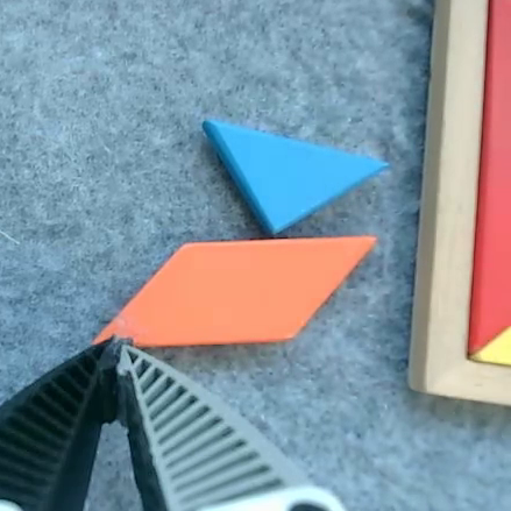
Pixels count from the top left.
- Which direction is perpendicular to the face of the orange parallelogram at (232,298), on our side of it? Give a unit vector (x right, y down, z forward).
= (0.20, -0.13, -0.97)
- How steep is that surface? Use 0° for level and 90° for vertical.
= 1 deg.
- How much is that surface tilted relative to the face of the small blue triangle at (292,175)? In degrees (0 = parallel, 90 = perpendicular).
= 3 deg.
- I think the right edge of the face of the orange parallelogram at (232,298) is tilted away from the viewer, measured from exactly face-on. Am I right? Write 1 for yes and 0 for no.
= 1
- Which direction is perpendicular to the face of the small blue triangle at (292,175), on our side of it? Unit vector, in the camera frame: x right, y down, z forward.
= (0.19, -0.07, -0.98)
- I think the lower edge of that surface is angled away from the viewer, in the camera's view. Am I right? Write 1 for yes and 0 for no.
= 0
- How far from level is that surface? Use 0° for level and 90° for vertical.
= 3 deg.
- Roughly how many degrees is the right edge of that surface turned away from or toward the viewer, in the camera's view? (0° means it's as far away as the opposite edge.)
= Away by 15 deg.
